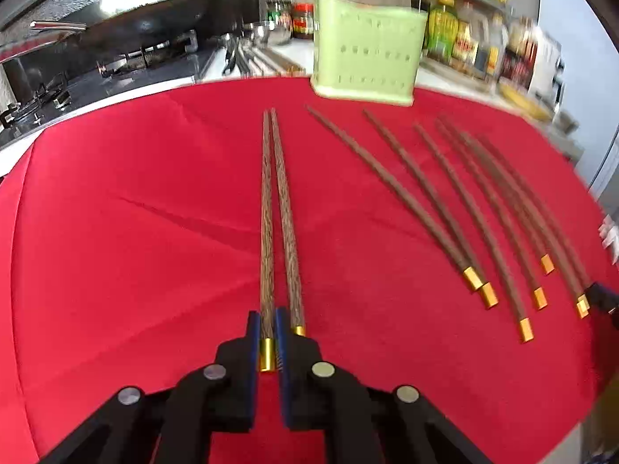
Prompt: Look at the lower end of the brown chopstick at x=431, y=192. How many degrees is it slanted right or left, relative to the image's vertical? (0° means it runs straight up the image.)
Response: Right by 35 degrees.

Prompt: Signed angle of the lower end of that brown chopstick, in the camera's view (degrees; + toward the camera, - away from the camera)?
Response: 40

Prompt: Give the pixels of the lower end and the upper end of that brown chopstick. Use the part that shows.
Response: x=484, y=285 and x=363, y=109

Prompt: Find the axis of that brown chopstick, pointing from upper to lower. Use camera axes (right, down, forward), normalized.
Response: (0.22, 0.76, -0.61)

